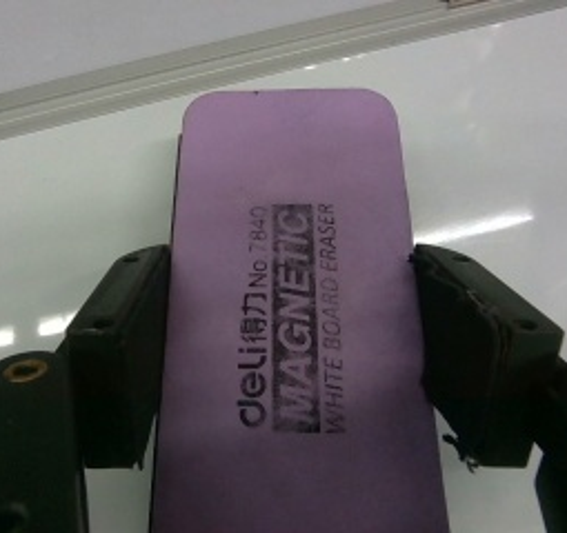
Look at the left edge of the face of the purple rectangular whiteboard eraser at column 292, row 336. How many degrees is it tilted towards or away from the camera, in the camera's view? 5 degrees towards
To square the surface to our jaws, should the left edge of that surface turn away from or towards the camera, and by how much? 0 degrees
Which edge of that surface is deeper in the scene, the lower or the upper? upper
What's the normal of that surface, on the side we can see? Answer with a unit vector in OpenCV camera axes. x=0.07, y=-0.38, z=-0.92
